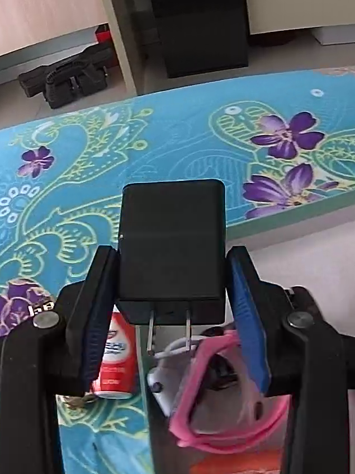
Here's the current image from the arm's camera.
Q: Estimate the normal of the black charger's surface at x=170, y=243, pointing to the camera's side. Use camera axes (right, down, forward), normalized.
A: [-0.07, -0.43, -0.90]
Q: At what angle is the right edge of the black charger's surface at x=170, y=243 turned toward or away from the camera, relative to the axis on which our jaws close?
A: 6 degrees toward the camera
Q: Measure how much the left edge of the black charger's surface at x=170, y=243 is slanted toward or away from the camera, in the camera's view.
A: 6 degrees away from the camera
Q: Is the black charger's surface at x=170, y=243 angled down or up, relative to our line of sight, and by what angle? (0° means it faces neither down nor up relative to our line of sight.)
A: 25 degrees up
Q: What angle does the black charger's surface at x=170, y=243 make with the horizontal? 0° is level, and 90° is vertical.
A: 10 degrees
